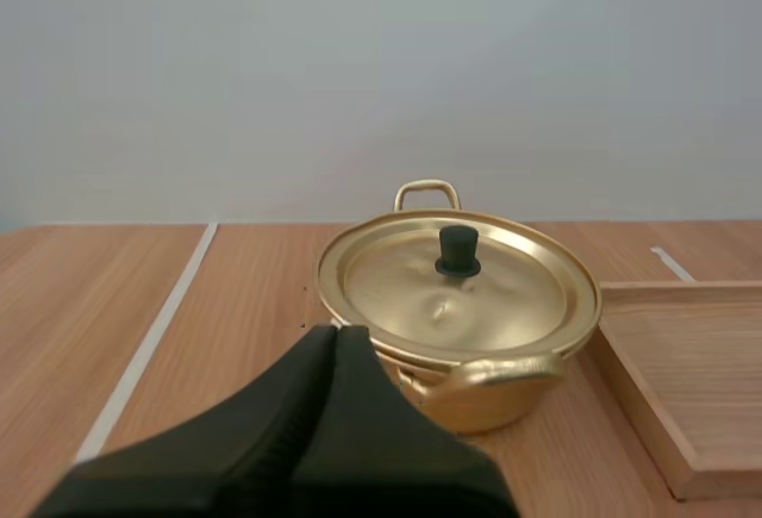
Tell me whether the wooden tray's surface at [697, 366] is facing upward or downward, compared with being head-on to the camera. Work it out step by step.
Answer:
Normal (right, down, forward): [0.01, -0.84, -0.54]
Result: Up.
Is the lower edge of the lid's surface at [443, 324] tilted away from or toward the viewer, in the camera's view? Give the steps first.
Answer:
Normal (right, down, forward): [0.00, -0.84, -0.54]
Result: Toward.
